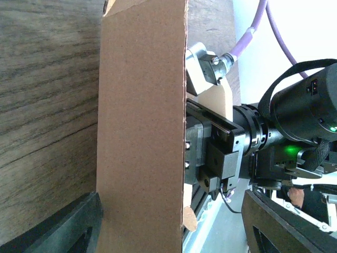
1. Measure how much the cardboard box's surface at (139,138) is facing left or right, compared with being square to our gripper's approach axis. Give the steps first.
Normal (right, down, forward): [-0.52, 0.02, -0.85]
Fingers: [0.01, -0.41, 0.91]
Result: 33° left.
